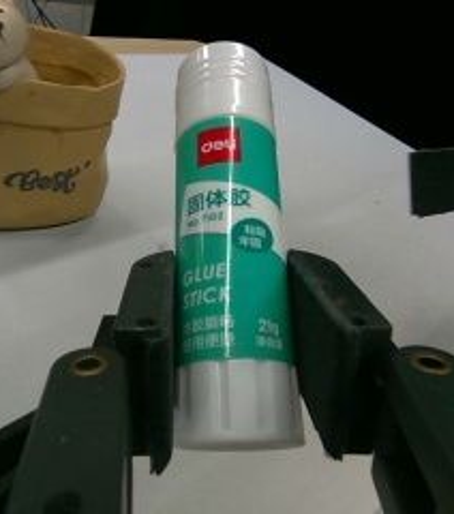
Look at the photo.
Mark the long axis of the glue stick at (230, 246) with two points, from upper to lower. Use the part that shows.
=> (223, 41) and (235, 448)
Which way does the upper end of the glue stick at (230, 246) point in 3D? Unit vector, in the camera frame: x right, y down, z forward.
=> (-0.02, -0.92, 0.40)
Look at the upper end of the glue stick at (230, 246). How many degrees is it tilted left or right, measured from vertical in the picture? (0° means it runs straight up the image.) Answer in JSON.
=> {"direction": "left", "degrees": 2}
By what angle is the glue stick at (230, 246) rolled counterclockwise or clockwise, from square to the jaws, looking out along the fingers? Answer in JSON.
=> {"direction": "none", "degrees": 0}
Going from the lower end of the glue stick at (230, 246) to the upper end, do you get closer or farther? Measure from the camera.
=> farther
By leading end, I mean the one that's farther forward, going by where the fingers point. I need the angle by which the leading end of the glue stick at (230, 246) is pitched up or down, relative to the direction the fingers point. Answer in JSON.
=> {"direction": "up", "degrees": 49}
